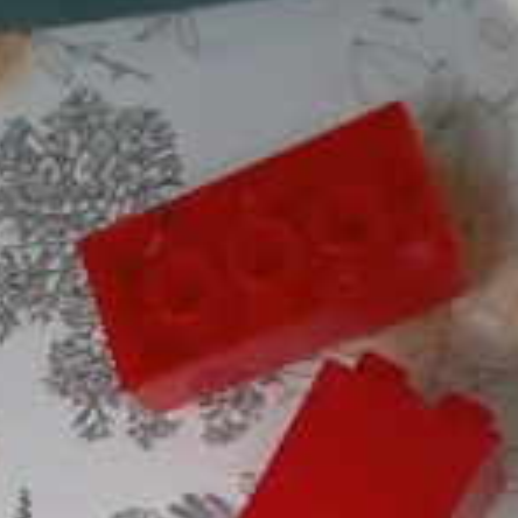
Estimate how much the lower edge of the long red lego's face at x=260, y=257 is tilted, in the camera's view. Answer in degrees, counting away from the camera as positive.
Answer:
-18
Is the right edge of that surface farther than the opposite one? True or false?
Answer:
False
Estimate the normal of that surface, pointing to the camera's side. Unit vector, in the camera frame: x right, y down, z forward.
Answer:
[-0.23, -0.30, -0.92]
